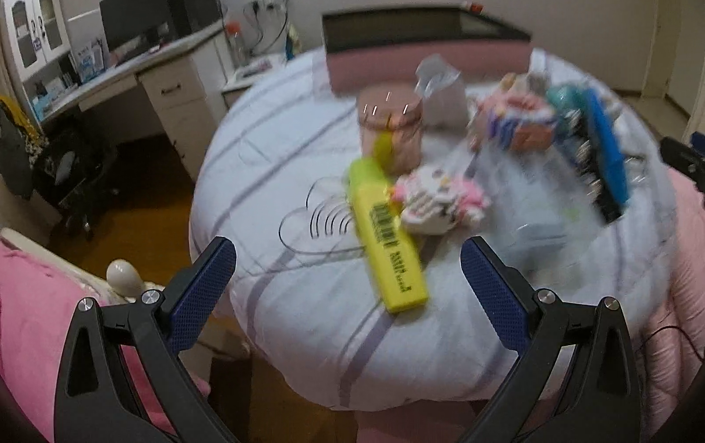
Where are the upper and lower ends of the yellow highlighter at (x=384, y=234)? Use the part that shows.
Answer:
(x=355, y=159) and (x=411, y=308)
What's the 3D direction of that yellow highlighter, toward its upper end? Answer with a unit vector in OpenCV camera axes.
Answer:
(-0.25, -0.81, 0.52)
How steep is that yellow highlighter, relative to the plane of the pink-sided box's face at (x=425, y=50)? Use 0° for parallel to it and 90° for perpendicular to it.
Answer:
79°
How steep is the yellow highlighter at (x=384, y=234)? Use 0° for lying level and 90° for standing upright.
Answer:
7°
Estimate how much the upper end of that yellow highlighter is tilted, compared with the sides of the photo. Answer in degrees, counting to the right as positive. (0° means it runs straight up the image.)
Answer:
-21
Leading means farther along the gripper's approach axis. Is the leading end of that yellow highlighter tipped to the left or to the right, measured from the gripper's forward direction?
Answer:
left
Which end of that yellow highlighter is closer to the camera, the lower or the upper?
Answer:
lower
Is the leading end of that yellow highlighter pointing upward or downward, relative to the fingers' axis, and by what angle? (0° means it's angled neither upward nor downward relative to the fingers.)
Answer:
up by 29°
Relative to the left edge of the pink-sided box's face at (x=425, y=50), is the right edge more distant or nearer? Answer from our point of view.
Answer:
more distant
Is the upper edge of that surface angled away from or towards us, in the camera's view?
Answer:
towards
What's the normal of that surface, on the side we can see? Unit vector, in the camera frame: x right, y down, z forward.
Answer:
(0.12, 0.75, -0.65)
